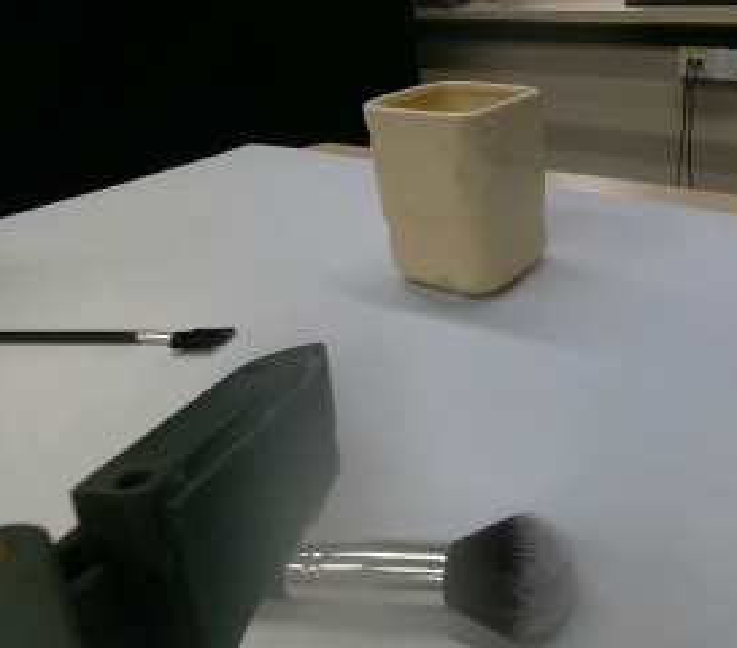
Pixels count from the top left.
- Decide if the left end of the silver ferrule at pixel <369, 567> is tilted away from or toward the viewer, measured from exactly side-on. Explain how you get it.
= Ends: left <286, 568>; right <446, 565>
Axis, right to left (right, down, forward): x=-0.90, y=0.07, z=0.42
Result: away from the viewer
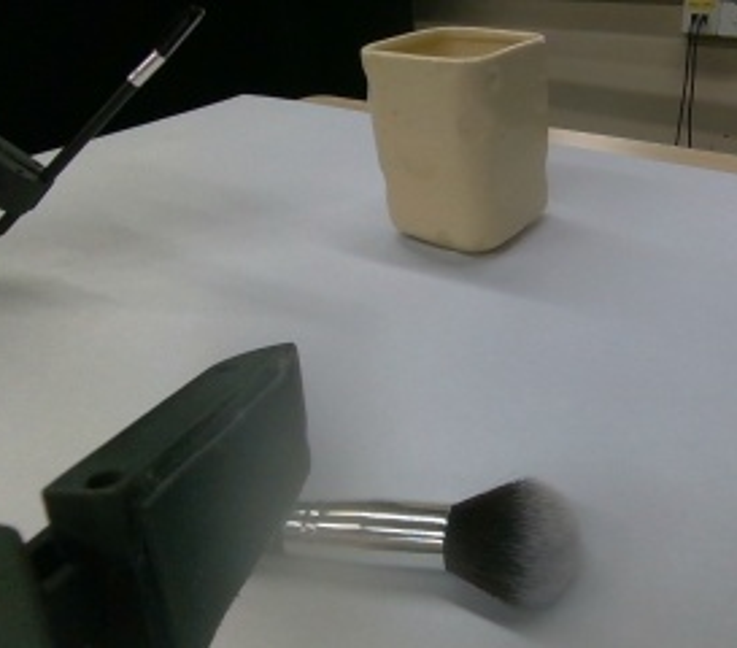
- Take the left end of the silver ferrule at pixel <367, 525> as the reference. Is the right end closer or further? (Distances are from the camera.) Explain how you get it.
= Ends: right <444, 529>; left <285, 520>
Axis, left to right (right, down, forward): x=0.88, y=-0.02, z=-0.47
Result: closer
